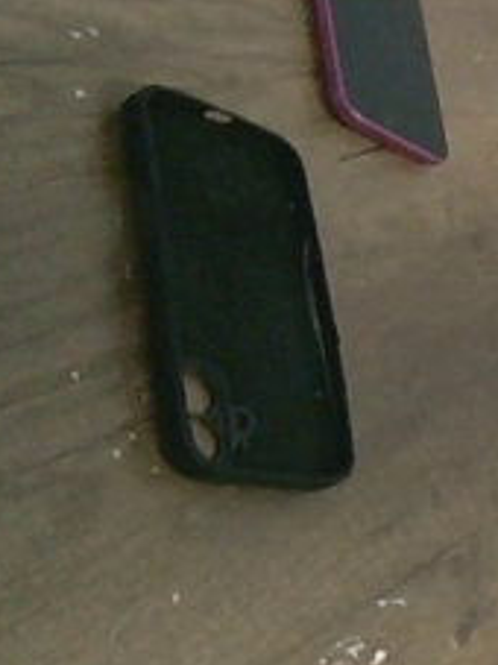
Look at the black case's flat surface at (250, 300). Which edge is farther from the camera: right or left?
Right
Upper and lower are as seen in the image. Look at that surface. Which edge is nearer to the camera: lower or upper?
Lower
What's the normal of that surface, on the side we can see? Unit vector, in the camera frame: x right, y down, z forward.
[0.64, -0.34, -0.68]
